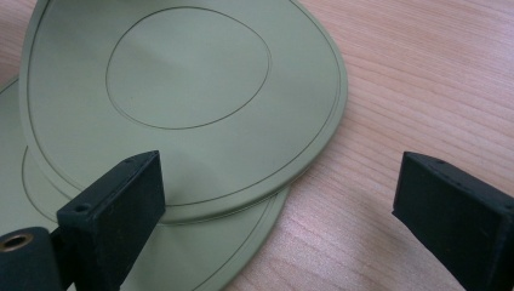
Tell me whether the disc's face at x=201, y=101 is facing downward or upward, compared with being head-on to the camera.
Upward
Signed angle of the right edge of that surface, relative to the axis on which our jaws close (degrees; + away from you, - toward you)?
-1
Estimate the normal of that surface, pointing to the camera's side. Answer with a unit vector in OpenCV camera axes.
[0.00, -0.49, -0.87]
